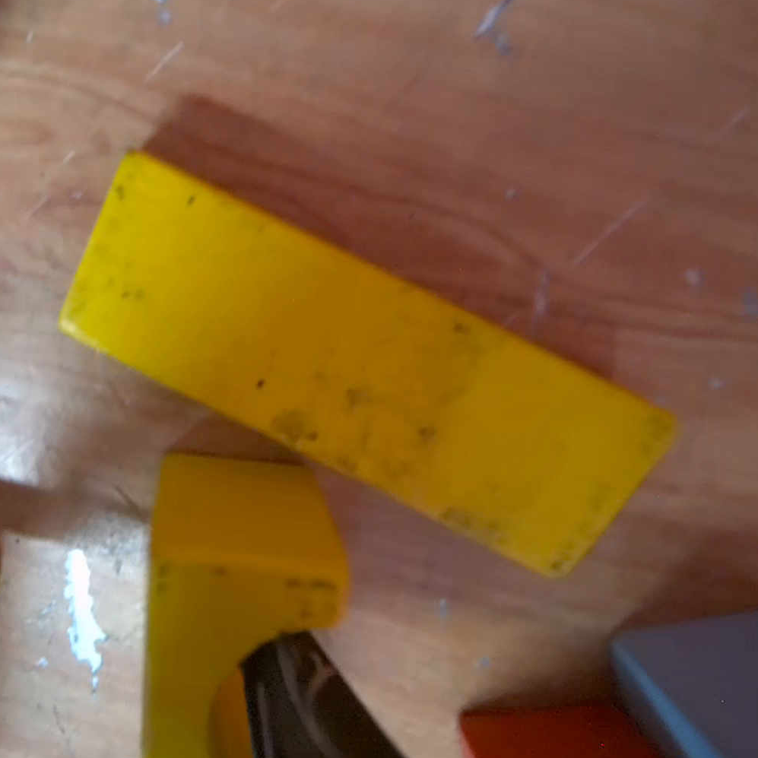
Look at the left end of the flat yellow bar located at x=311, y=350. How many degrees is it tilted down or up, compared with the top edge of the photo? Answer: Up by 28 degrees.
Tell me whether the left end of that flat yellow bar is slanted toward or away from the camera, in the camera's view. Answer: Toward the camera.
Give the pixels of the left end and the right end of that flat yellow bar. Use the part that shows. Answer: x=90, y=233 and x=627, y=517
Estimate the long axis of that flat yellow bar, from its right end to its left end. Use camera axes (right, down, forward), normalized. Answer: (-0.81, -0.43, -0.41)
